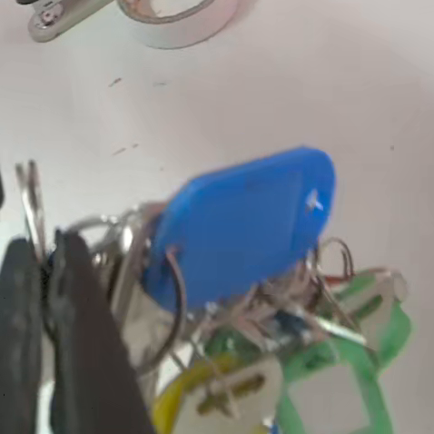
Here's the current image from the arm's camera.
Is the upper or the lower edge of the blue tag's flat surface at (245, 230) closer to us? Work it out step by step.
Normal (right, down, forward): x=0.70, y=0.42, z=-0.58
Result: the upper edge

